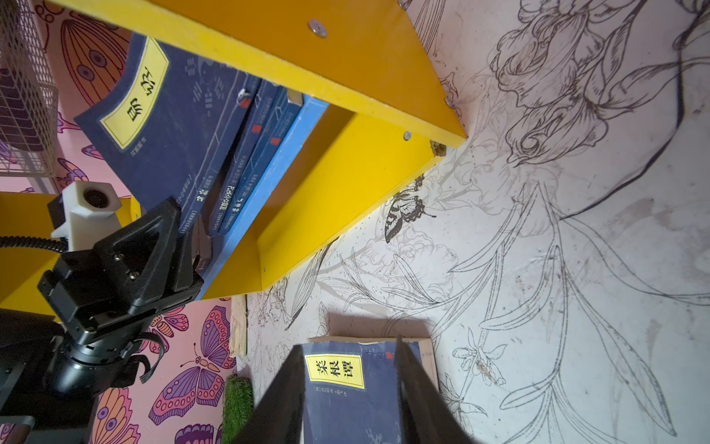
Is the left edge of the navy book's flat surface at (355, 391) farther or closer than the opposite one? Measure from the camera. Farther.
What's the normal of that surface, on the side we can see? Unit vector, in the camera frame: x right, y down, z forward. x=-0.68, y=-0.09, z=-0.73
